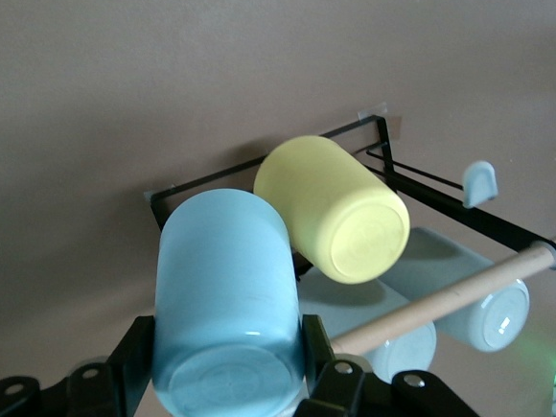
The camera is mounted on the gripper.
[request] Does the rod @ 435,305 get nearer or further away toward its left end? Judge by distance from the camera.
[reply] nearer
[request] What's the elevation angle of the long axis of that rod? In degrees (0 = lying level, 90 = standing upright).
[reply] 1°
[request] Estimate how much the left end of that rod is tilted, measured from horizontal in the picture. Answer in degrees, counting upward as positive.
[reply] -25
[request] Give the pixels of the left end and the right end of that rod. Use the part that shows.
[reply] 334,352 and 553,251
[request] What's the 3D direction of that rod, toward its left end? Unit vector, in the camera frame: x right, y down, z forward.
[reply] (-0.91, 0.33, -0.24)
